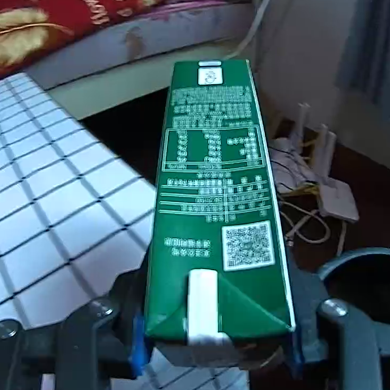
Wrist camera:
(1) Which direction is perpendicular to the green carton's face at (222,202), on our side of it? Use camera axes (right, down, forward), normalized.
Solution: x=-0.11, y=-0.59, z=-0.80
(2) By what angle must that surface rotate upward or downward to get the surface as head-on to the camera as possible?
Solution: Turn it downward by 35 deg.
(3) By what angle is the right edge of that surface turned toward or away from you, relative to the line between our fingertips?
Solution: Toward me by 4 deg.
